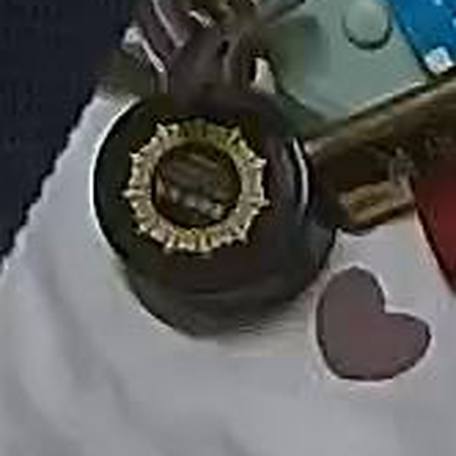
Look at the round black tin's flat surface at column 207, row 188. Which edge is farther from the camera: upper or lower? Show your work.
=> Normal (right, down, forward): (-0.33, -0.19, -0.92)
Result: The upper edge.
